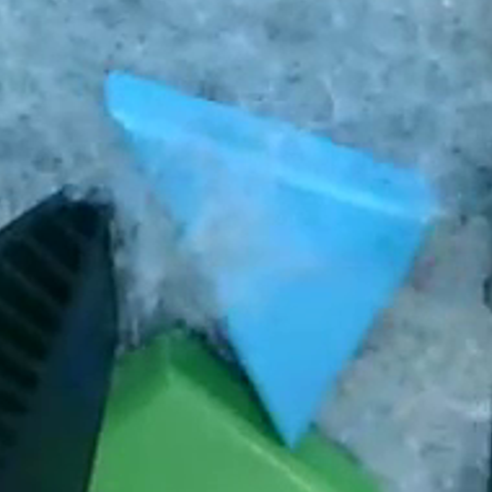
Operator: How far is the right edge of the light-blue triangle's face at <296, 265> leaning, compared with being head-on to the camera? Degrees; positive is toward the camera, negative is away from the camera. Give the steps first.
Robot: Normal (right, down, forward): (-0.03, 0.53, -0.85)
Result: 0
